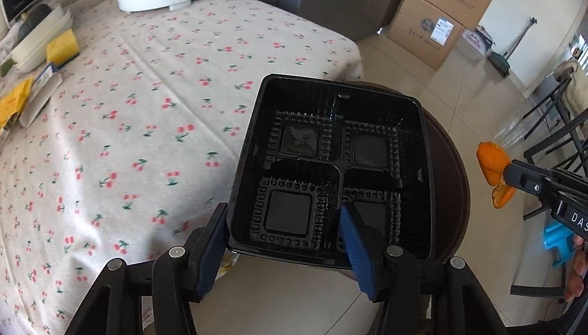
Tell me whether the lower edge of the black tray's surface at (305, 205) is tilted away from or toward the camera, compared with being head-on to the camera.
Toward
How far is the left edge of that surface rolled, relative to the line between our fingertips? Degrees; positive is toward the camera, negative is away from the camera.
-6
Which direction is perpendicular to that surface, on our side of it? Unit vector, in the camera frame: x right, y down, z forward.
[-0.06, -0.40, -0.92]
